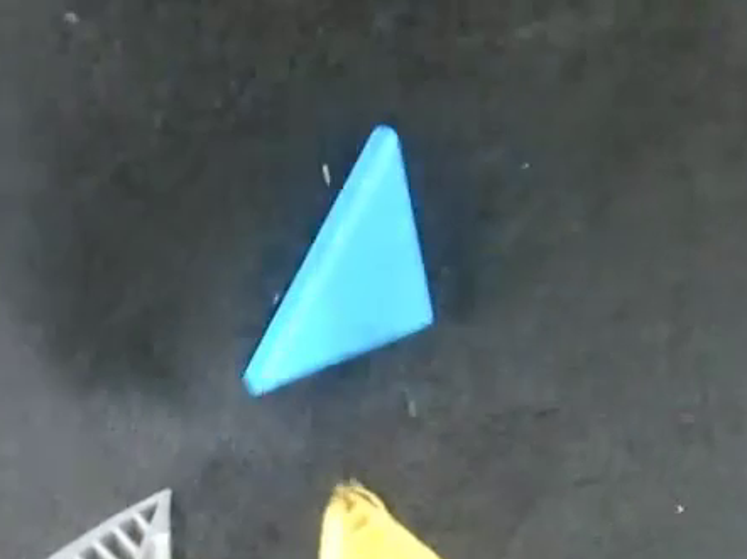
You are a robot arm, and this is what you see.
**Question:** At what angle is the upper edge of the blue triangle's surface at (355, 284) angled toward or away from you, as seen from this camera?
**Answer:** toward me by 16 degrees

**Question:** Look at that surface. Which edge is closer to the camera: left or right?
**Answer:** the left edge

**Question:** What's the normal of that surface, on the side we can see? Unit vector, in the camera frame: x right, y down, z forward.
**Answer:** x=0.36, y=0.26, z=-0.90

